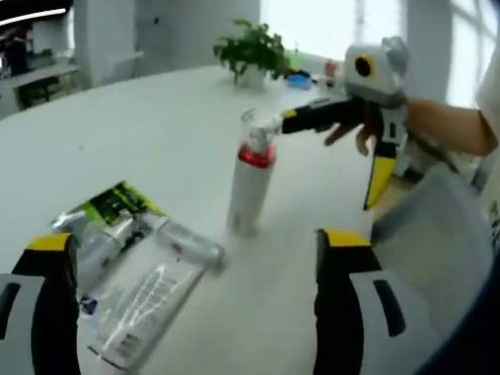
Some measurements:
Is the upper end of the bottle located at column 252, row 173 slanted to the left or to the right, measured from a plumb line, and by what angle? 1 deg left.
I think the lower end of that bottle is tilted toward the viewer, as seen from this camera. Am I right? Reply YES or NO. NO
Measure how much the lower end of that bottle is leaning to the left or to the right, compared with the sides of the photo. 11 deg left.
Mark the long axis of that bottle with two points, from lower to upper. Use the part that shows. column 238, row 235 and column 262, row 111
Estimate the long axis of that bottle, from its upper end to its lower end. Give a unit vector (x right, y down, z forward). [-0.15, 0.79, 0.59]
